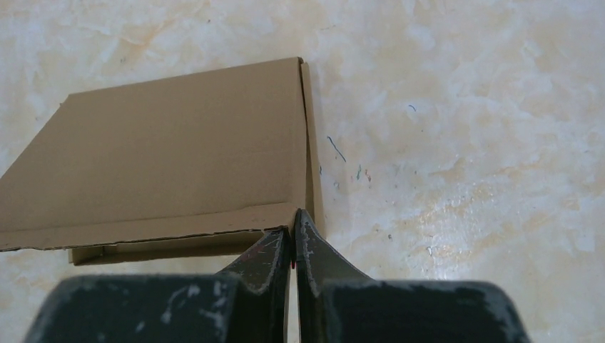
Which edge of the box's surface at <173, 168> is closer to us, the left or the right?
right
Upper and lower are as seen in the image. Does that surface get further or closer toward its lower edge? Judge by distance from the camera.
closer
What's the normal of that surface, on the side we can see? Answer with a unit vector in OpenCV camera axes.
x=-0.16, y=-0.64, z=-0.75
